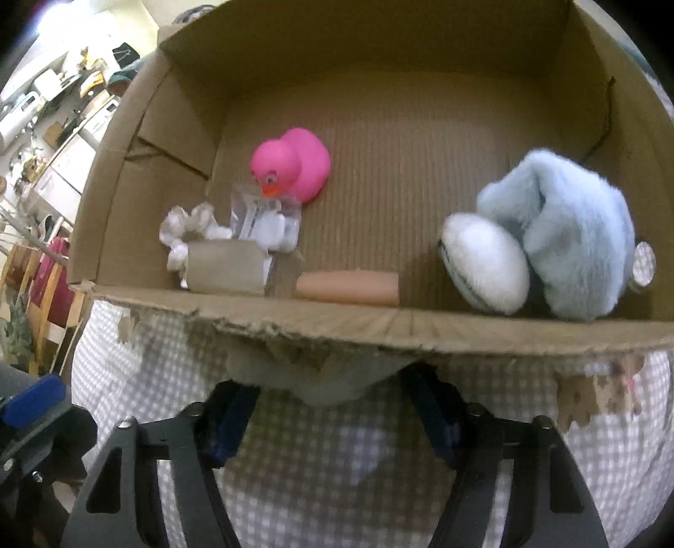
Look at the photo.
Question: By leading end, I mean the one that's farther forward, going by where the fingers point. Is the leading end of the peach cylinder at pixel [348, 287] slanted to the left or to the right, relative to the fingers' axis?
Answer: left

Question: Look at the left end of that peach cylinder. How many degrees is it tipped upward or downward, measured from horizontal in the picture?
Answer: 2° up

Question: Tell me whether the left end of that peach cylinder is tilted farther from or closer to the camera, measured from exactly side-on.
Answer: farther

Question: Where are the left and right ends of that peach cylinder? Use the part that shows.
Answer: [296, 286] and [400, 289]

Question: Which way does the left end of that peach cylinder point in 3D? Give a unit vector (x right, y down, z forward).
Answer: [-0.95, -0.01, 0.31]

